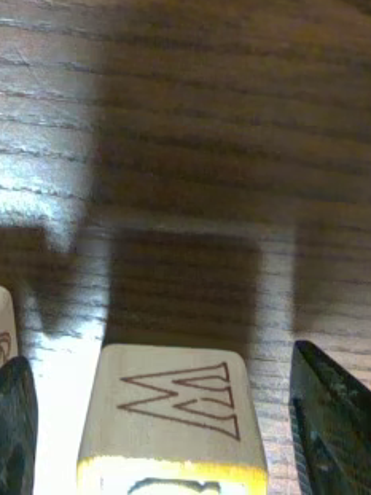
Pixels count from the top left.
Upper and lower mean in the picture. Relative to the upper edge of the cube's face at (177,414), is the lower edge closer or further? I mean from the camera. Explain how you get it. Normal (right, down, forward): x=0.05, y=-0.90, z=-0.42
Result: closer
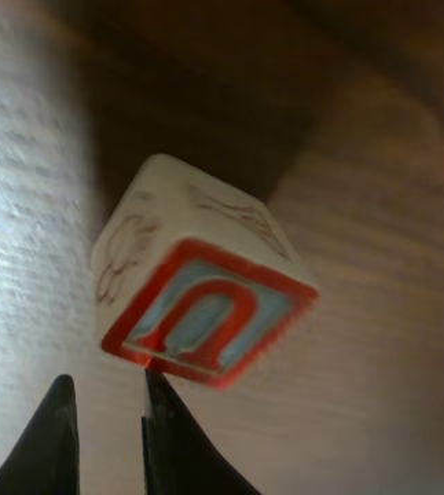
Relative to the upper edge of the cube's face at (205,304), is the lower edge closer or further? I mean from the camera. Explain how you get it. Normal (right, down, forward): x=0.31, y=0.50, z=-0.81
Result: further
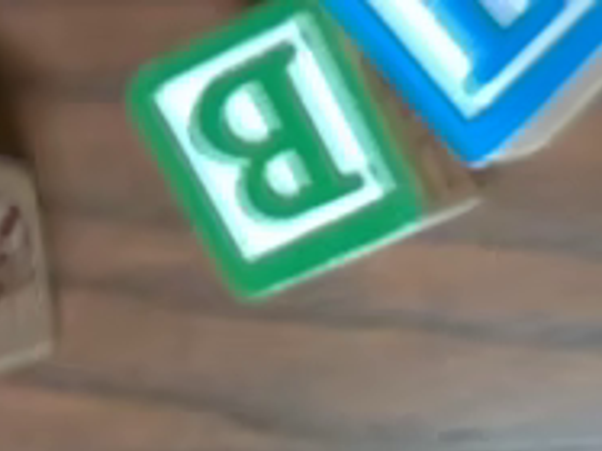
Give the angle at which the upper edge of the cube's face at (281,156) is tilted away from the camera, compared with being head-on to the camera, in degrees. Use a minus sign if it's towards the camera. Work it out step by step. Normal (right, down, forward): x=-0.40, y=0.12, z=-0.91
Result: -4
